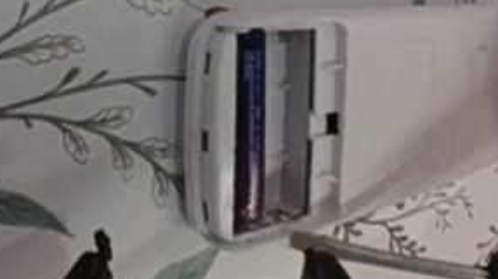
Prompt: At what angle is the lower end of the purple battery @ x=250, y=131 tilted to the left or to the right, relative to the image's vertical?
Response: 1 deg left

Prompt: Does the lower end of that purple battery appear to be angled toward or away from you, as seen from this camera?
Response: away

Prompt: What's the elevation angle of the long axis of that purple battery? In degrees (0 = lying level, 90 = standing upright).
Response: 1 deg

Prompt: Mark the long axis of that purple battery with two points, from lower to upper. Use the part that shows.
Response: x=247, y=233 and x=251, y=30

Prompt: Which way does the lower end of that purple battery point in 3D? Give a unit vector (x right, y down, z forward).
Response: (-0.02, 0.97, 0.26)

